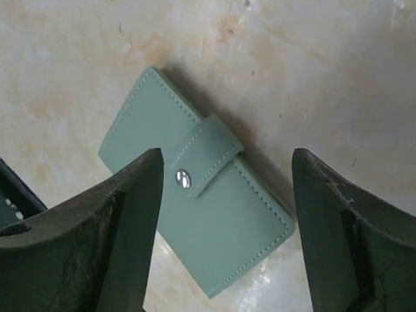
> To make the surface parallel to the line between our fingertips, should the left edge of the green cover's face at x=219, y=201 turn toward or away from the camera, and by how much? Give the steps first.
Normal (right, down, forward): (-0.59, 0.30, -0.75)
Line between the fingertips: (1.00, 0.01, -0.07)
Result: Turn it 33° toward the camera
